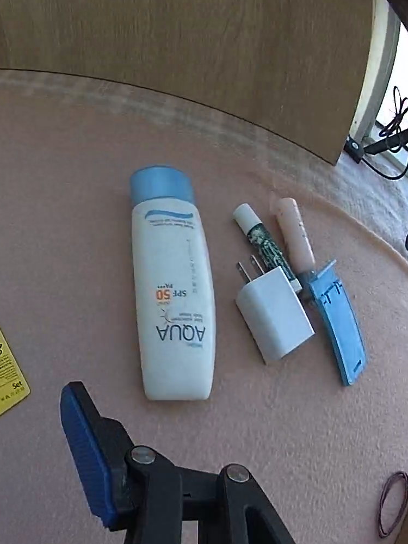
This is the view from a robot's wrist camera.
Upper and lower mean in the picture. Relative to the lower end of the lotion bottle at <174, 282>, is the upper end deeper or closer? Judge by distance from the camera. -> deeper
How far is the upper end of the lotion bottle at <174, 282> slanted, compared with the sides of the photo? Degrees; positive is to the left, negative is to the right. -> 4
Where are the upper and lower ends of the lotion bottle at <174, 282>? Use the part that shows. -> <158, 164> and <174, 402>
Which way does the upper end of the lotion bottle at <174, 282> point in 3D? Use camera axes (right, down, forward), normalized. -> x=-0.10, y=-0.91, z=0.41
